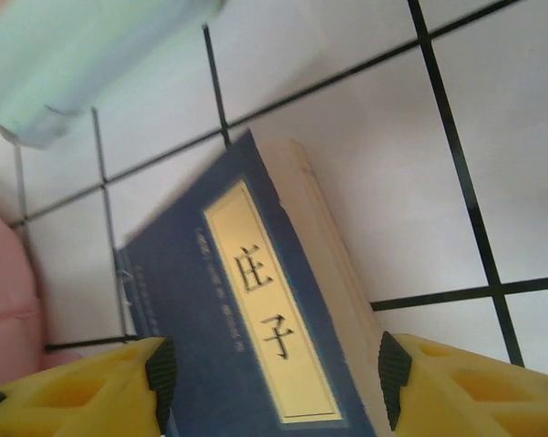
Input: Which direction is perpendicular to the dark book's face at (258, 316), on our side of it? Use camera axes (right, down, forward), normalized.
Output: x=-0.65, y=0.08, z=-0.76
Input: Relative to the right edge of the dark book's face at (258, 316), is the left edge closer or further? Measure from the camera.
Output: Further
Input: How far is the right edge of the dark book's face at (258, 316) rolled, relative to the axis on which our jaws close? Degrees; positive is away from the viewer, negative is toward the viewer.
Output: -40
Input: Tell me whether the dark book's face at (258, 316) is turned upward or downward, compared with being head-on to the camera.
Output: Down
